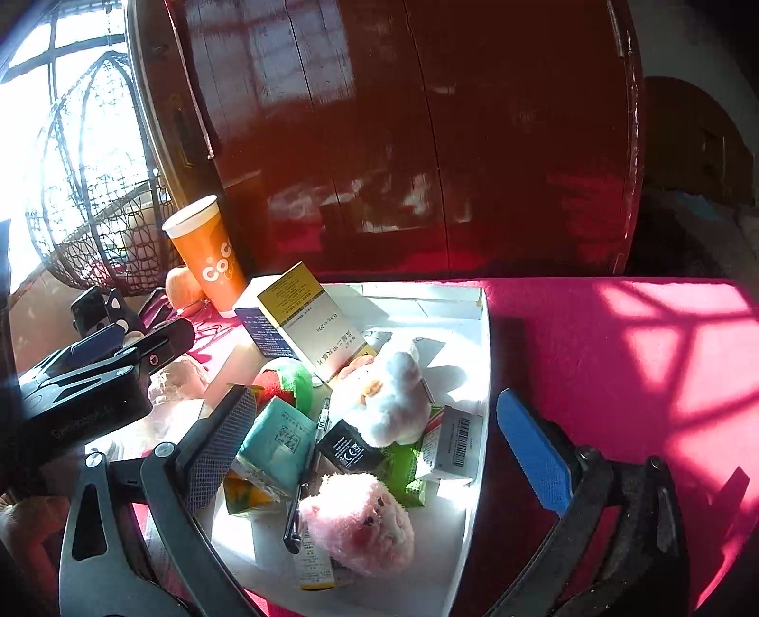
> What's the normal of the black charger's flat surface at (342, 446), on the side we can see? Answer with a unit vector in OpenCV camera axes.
(-0.08, -0.44, -0.89)
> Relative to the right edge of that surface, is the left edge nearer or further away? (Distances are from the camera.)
further away
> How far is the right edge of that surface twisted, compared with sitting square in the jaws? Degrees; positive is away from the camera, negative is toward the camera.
-5
